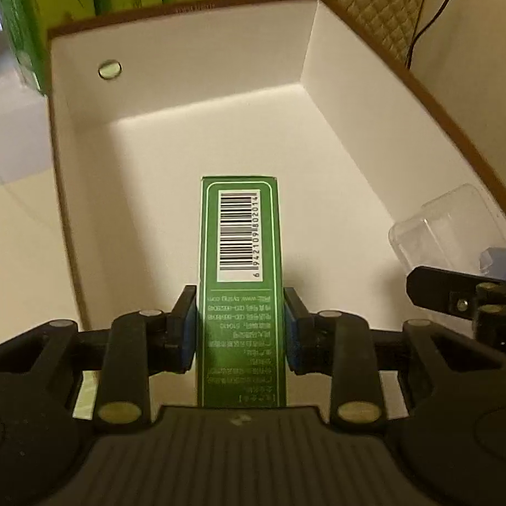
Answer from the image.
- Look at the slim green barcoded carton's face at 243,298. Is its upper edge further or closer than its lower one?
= further
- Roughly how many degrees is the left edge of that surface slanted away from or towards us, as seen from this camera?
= 1° towards us
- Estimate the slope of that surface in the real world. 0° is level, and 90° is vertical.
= 9°
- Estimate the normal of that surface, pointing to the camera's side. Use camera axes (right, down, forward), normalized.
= [0.04, -0.33, -0.94]
